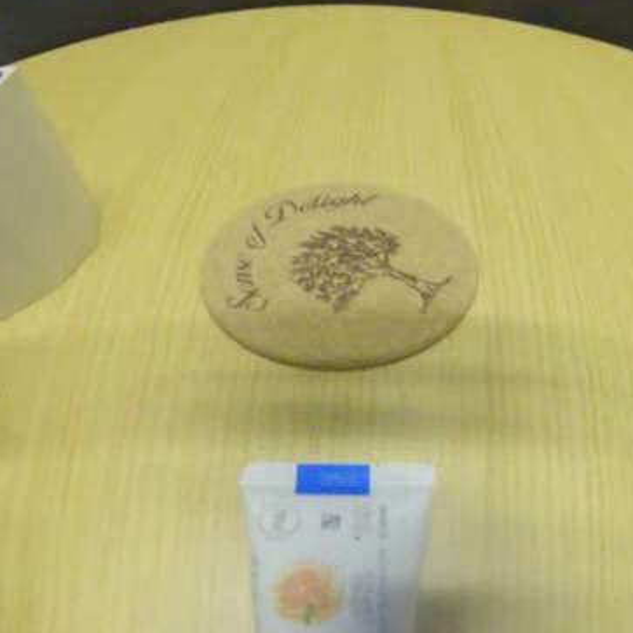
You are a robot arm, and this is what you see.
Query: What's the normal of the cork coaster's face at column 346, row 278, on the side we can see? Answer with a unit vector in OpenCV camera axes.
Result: x=-0.08, y=-0.56, z=-0.82
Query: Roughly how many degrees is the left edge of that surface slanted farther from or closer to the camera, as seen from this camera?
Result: 3° farther
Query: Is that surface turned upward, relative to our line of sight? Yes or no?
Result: yes
